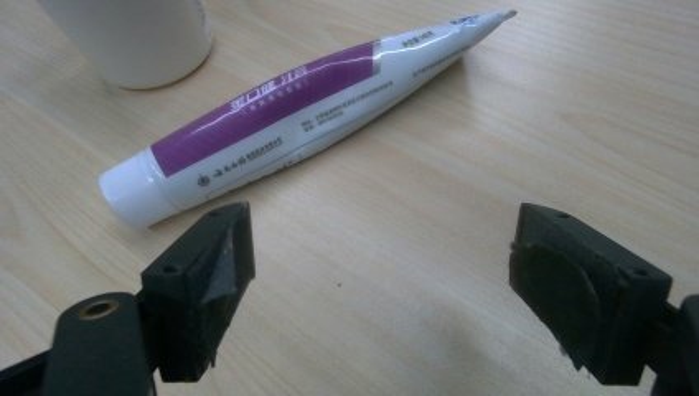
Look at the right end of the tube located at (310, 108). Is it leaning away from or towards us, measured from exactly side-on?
Away from us.
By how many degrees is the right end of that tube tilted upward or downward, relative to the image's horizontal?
27° upward.
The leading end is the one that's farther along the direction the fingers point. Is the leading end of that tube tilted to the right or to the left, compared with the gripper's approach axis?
To the right.
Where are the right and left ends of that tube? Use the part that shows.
(513, 7) and (112, 209)
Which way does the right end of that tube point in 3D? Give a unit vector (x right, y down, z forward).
x=0.85, y=-0.49, z=0.20
